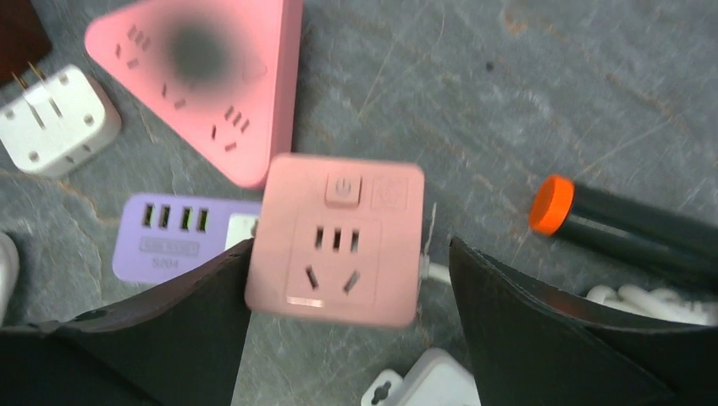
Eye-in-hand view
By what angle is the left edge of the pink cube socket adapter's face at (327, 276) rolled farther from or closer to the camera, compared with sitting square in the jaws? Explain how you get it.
Normal (right, down, forward): (-0.05, -0.25, -0.97)
Line between the fingertips: (1.00, 0.00, 0.00)
Result: 3° farther
